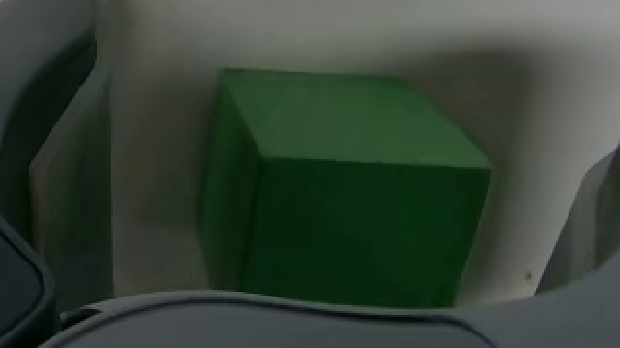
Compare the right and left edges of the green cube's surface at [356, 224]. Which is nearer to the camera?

Left.

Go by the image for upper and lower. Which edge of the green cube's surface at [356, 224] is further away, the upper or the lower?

Lower.

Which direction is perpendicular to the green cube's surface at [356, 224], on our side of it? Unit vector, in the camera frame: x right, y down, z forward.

x=0.27, y=0.40, z=-0.87

